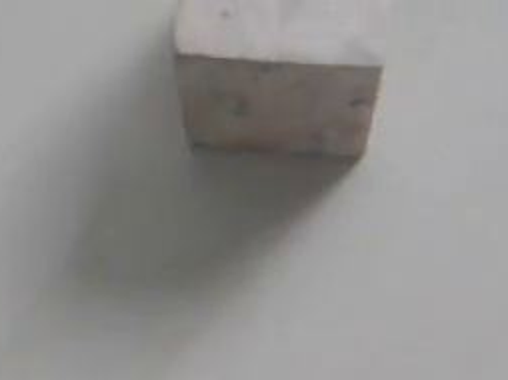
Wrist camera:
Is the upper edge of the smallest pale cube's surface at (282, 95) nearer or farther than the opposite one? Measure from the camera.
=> Nearer.
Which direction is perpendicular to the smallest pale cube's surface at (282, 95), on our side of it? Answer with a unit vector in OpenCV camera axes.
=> x=-0.10, y=0.91, z=-0.39
